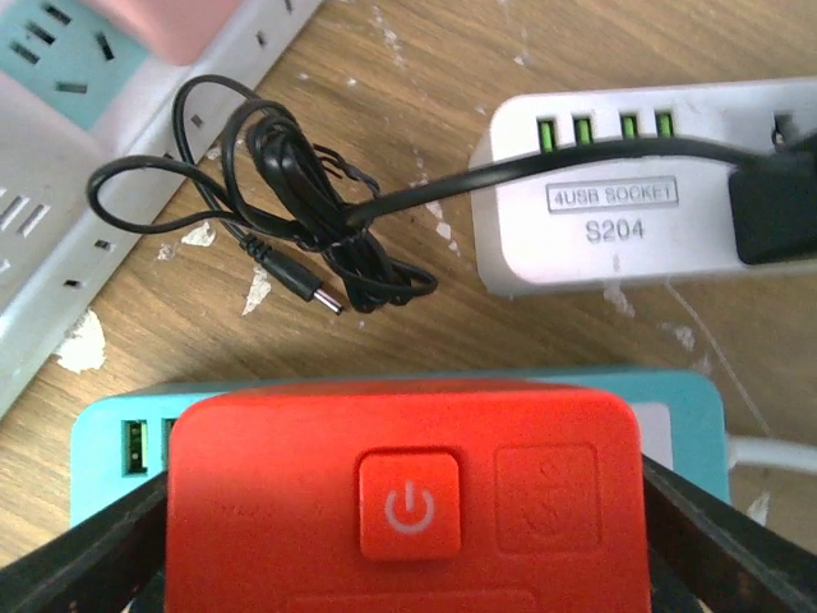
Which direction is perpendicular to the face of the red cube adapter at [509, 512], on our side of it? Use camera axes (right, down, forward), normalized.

[0.04, -0.09, -0.99]

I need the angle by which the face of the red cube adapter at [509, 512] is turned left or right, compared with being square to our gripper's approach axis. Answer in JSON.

{"direction": "right", "degrees": 3}

